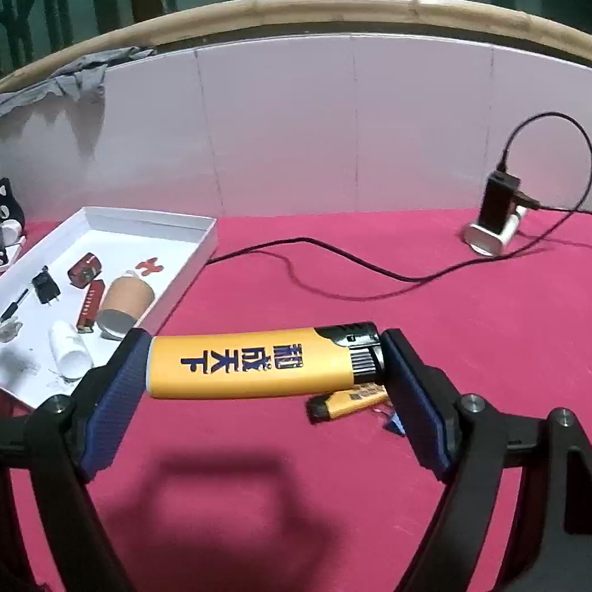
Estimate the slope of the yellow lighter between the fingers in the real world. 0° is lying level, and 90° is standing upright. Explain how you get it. Ends: right x=381, y=352; left x=146, y=370
Axis, left to right (right, down, forward): [0.99, -0.08, 0.10]
Up: [-0.05, -0.71, -0.70]
Result: 4°
